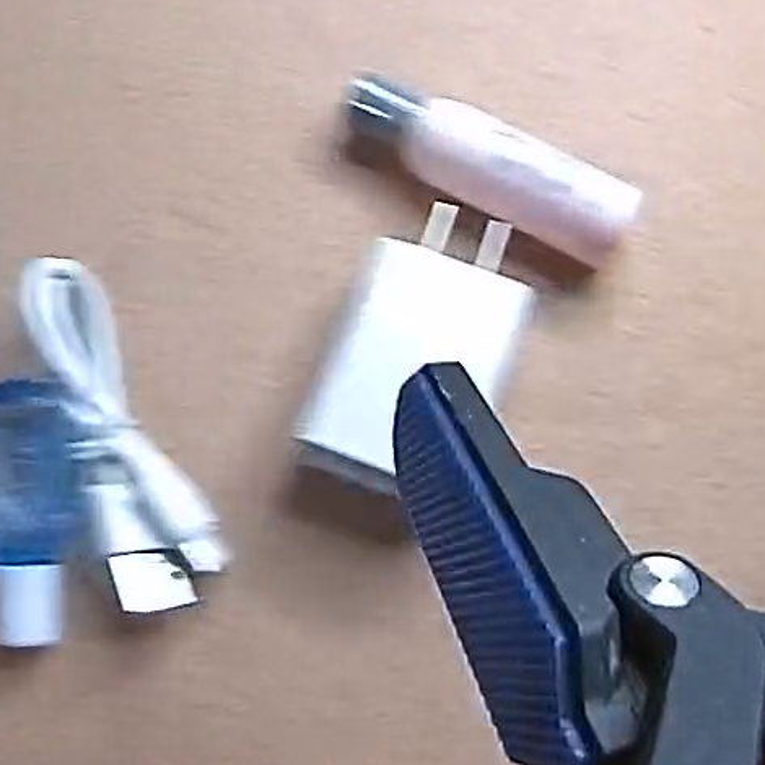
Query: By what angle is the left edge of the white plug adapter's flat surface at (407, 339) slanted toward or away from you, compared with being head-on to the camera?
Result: 6° toward me
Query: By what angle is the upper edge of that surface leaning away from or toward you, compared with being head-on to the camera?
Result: 19° away from me
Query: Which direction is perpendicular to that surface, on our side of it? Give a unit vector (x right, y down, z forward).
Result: x=0.08, y=-0.28, z=-0.96
